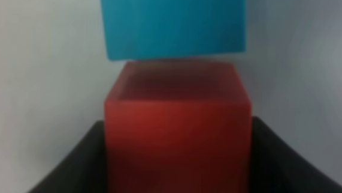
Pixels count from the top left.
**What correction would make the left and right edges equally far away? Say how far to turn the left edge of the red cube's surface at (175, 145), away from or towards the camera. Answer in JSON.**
{"turn": "none", "degrees": 0}

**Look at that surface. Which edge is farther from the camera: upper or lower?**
The lower edge

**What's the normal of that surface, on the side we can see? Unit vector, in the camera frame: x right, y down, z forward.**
(-0.01, 0.33, -0.94)

